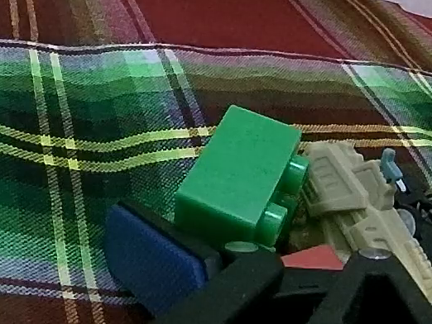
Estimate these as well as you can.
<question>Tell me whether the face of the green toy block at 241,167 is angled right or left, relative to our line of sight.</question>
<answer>right</answer>
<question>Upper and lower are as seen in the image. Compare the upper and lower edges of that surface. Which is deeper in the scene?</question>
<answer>upper</answer>
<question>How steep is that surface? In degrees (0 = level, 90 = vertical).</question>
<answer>14°</answer>
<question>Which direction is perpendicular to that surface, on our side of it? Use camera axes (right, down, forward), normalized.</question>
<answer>(0.11, -0.65, -0.75)</answer>
